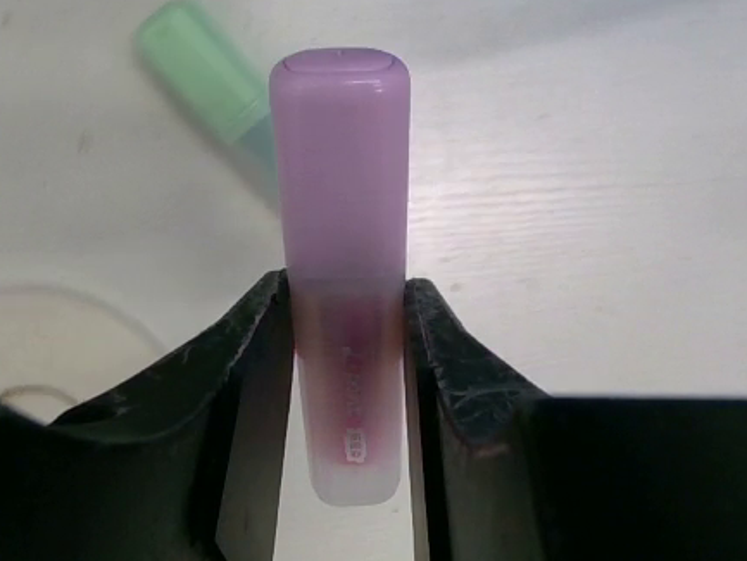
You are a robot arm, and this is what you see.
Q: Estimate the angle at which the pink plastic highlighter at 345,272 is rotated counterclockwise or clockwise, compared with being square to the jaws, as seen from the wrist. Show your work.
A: Ends: upper 329,49; lower 363,505
Axis, lower to upper (right, down, forward): (-0.04, -0.79, -0.62)
Fingers: (0.01, -0.83, 0.56)
Result: counterclockwise by 2 degrees
